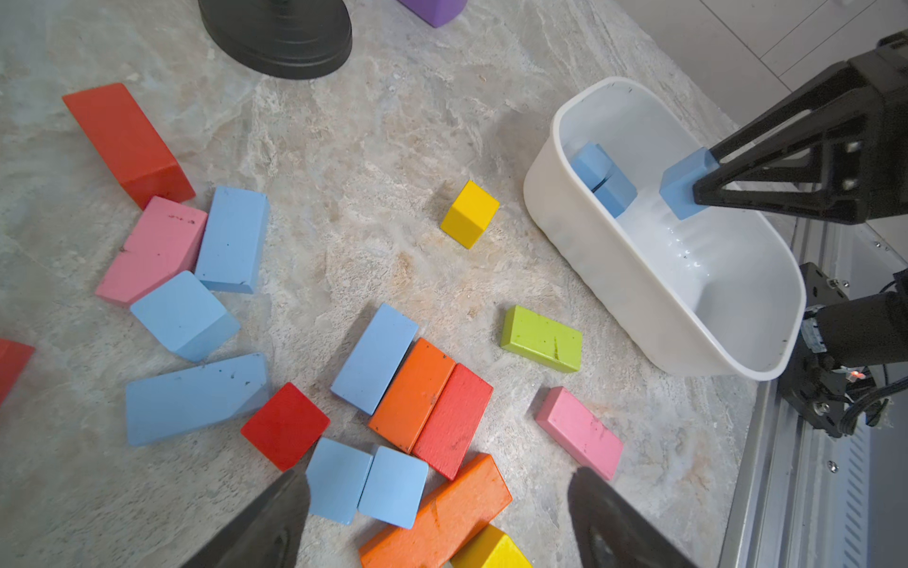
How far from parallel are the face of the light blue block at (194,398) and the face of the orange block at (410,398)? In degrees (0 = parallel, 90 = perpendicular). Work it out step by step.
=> Normal (right, down, forward): (0.36, -0.37, -0.86)
Other normal: (0.35, -0.36, -0.87)
Result: 1 degree.
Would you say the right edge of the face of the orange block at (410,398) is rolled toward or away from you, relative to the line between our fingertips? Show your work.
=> Normal (right, down, forward): (0.35, -0.36, -0.87)
Line between the fingertips: (1.00, 0.00, 0.04)
Result: Away from me.
